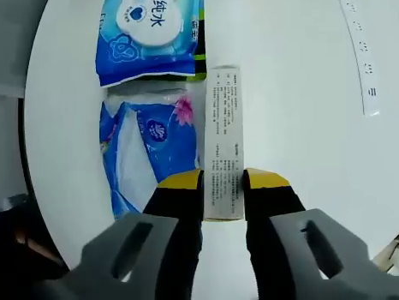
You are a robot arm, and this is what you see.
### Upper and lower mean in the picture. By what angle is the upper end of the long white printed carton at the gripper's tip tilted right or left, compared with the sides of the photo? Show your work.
Ends: upper (223,65); lower (225,221)
Result: 1 degree left

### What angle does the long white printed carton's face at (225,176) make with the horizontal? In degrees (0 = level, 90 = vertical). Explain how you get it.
Normal (right, down, forward): (-0.13, -0.26, -0.96)
Up: (-0.01, 0.17, -0.99)
Result: 26 degrees

